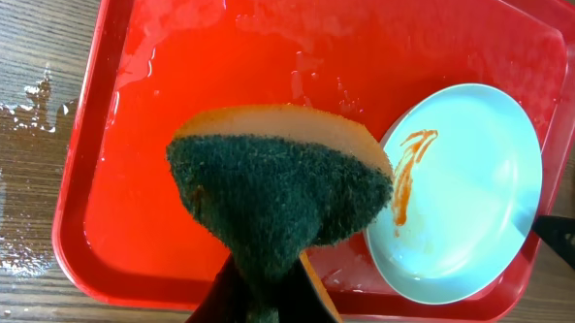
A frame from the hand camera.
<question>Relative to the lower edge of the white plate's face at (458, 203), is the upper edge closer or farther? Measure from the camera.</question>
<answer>closer</answer>
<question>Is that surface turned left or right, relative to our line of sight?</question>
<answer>right</answer>
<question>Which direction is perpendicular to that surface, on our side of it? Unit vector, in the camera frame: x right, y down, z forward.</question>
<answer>x=0.38, y=0.19, z=-0.91</answer>
